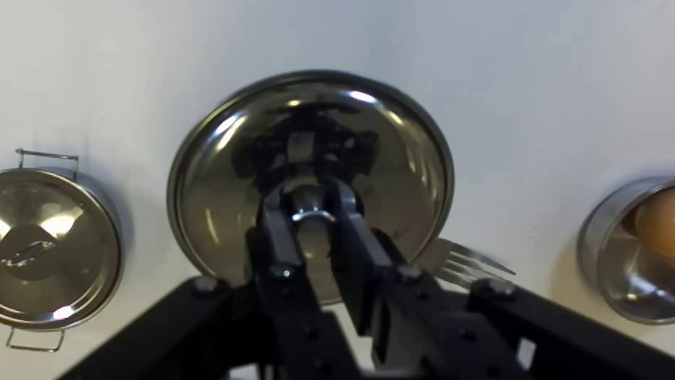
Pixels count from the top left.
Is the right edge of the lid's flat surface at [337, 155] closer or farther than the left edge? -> farther
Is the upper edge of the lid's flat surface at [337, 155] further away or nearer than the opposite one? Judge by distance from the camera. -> nearer
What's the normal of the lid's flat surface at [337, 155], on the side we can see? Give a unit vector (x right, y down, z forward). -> (0.20, 0.40, -0.90)
